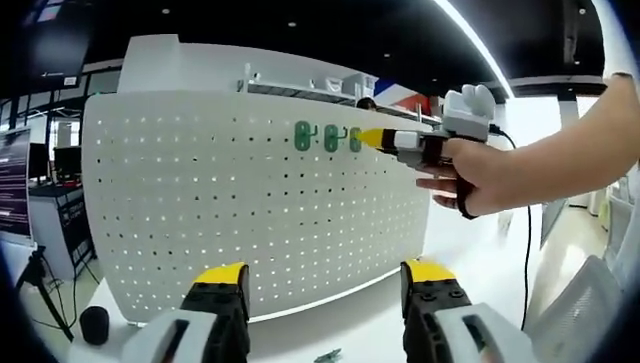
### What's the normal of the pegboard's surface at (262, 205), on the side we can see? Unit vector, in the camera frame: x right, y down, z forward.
[0.50, 0.13, -0.86]

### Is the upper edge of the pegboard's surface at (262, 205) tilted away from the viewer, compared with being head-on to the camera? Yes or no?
no

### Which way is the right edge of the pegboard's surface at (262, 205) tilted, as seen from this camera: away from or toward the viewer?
away

